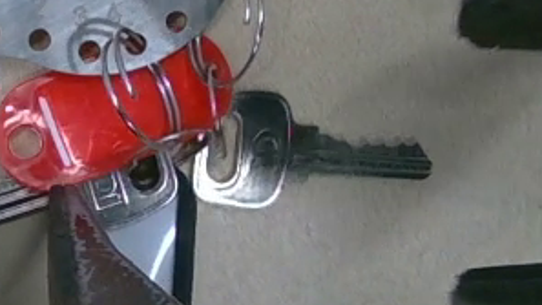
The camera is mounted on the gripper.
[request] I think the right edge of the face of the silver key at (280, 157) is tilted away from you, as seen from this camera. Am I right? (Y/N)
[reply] Y
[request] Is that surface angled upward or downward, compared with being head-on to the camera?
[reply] Down.
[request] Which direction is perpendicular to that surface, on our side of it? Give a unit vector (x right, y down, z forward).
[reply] x=0.38, y=0.22, z=-0.90
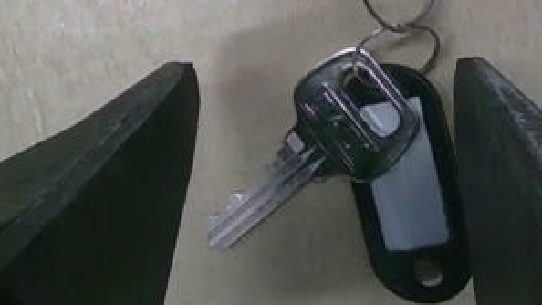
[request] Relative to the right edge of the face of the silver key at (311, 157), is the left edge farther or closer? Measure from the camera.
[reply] Farther.
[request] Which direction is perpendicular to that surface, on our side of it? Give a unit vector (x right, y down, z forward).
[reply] x=-0.34, y=0.33, z=-0.88
